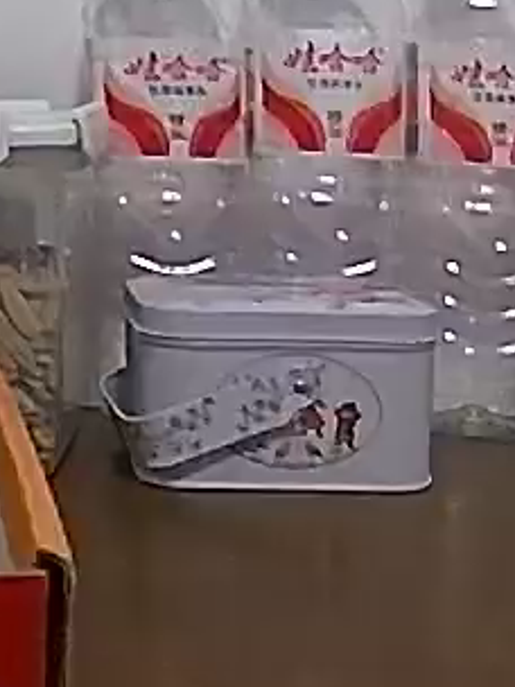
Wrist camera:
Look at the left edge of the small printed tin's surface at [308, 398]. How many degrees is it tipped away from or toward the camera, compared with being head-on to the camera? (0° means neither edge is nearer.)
toward the camera by 15°

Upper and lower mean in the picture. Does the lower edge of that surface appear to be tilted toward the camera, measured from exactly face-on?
no

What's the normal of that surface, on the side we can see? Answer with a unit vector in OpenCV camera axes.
[0.23, 0.14, -0.96]

